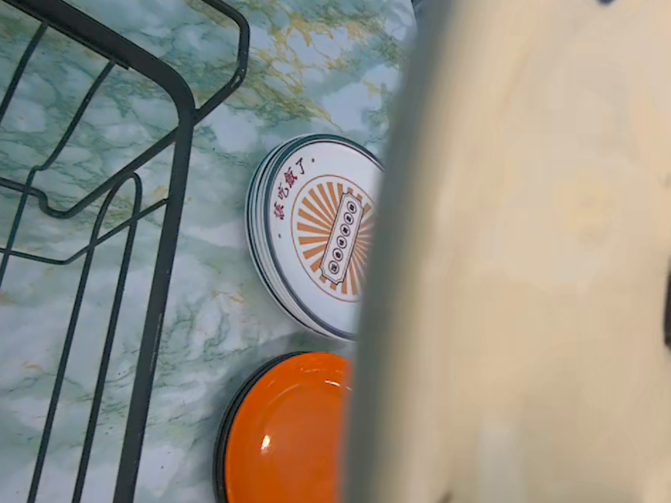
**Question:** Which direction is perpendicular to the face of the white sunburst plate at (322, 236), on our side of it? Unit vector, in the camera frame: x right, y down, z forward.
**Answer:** [0.63, -0.27, -0.73]

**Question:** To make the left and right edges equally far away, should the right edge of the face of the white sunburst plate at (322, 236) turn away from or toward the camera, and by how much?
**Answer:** turn it toward the camera by 40 deg

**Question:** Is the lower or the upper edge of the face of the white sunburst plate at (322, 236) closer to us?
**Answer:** the lower edge

